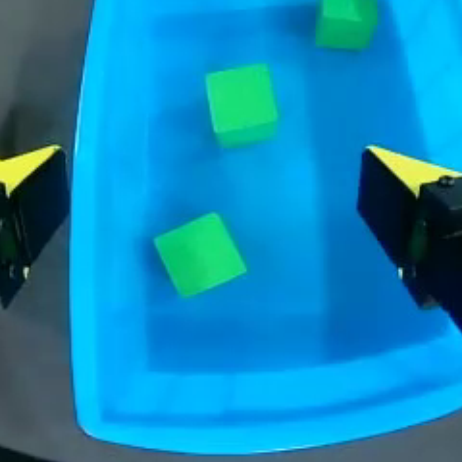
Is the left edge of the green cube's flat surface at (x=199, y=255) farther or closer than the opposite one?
farther
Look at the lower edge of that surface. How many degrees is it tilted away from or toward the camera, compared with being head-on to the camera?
0 degrees
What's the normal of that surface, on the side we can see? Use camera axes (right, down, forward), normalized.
x=-0.07, y=-0.05, z=-1.00
